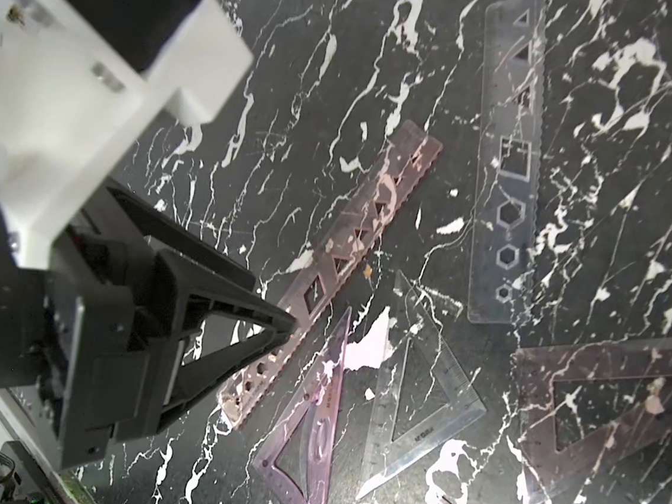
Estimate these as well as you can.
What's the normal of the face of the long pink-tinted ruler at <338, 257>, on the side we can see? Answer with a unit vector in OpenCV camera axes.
[-0.56, -0.30, -0.77]
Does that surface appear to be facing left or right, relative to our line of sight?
Left.
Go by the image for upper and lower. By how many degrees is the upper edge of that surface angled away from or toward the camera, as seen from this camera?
21 deg away.
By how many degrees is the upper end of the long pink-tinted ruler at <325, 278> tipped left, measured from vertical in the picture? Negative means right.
-33
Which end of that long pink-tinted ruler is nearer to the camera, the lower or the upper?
Upper.
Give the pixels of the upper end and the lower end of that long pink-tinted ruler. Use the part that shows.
<423, 126> and <230, 425>
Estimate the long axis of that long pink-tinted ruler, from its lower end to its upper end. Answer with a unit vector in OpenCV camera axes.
[0.58, -0.81, -0.10]
